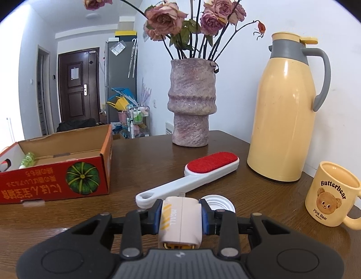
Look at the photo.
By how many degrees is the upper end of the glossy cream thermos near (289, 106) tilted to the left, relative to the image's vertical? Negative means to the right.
-8
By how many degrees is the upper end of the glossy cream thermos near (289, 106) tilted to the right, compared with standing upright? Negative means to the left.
0
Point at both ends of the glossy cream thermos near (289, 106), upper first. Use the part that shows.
(292, 32) and (272, 180)
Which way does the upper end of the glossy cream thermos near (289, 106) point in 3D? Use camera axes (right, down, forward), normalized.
(0.11, -0.97, -0.22)
